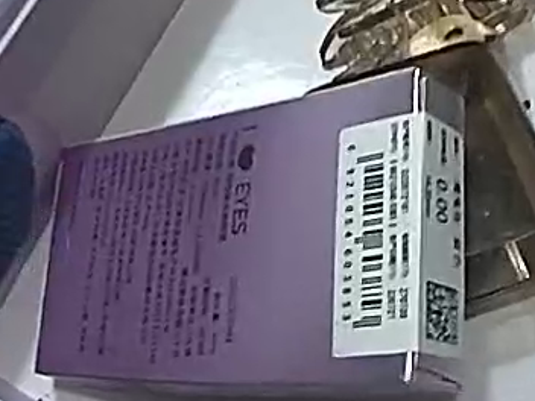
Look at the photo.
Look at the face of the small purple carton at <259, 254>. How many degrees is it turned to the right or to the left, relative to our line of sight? left by 42°
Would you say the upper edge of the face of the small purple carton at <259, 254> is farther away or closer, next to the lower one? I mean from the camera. farther away
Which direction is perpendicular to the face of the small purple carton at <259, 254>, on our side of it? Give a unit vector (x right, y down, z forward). [-0.65, -0.24, -0.72]
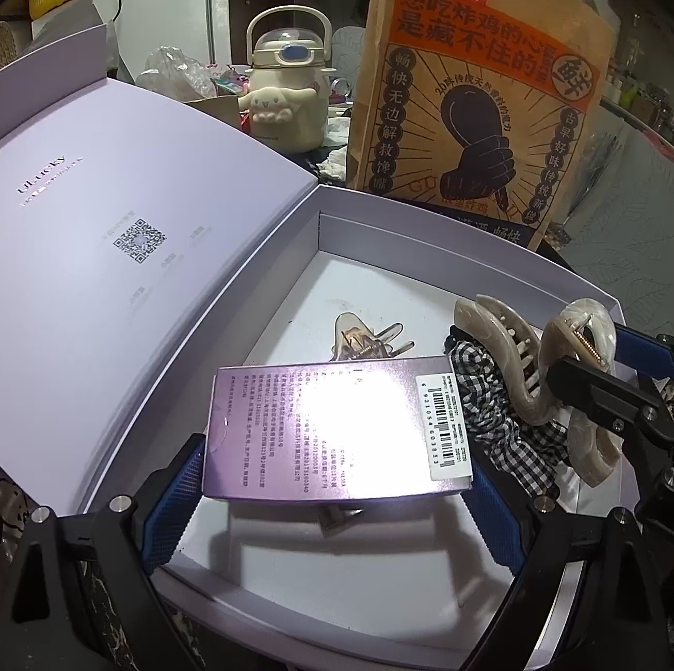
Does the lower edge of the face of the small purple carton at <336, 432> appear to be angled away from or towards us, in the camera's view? towards
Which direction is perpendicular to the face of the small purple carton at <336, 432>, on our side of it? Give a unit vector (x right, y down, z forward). [-0.04, -0.55, -0.83]
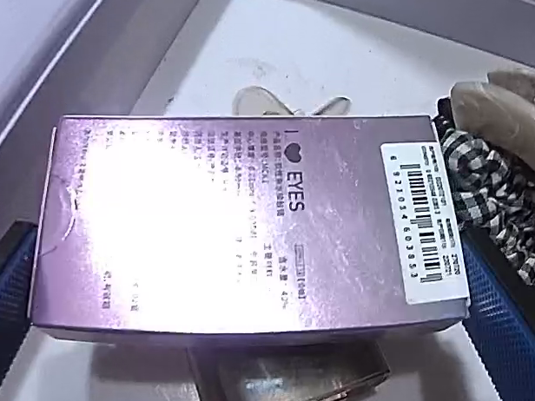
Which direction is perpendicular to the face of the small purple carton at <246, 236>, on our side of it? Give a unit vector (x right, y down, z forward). [0.06, -0.38, -0.92]
